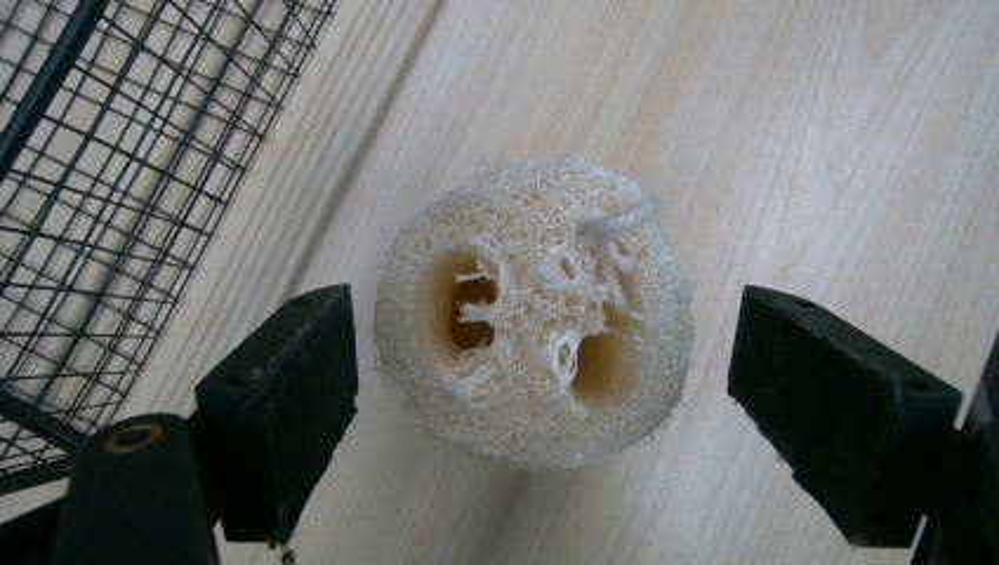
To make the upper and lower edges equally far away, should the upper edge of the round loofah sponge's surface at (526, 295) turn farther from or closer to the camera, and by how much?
turn it 7 degrees farther from the camera

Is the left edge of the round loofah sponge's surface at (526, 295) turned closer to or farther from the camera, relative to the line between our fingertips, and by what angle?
8 degrees farther from the camera

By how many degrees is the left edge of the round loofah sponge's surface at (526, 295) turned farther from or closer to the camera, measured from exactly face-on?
5 degrees farther from the camera

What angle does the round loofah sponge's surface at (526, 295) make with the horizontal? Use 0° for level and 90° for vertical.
12 degrees

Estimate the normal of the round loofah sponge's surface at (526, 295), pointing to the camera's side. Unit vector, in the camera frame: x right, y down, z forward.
(-0.14, 0.09, -0.99)

